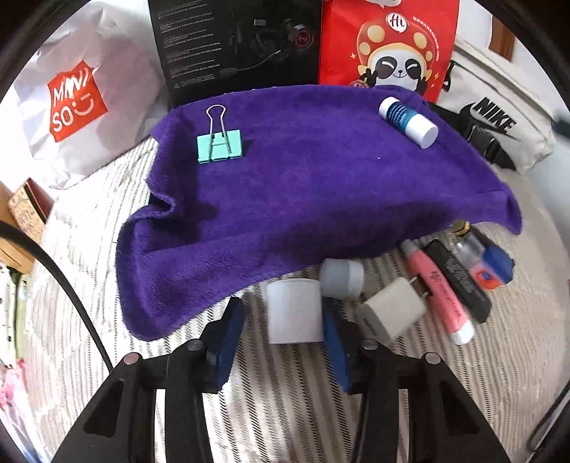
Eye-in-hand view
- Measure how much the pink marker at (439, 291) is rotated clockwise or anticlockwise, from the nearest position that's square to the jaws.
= anticlockwise by 33 deg
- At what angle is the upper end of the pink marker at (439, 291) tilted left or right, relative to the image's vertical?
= left by 30 deg
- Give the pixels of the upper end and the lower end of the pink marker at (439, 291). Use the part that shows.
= (406, 240) and (466, 344)
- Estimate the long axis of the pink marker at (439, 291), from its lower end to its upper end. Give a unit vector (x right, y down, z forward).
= [-0.44, -0.76, 0.48]
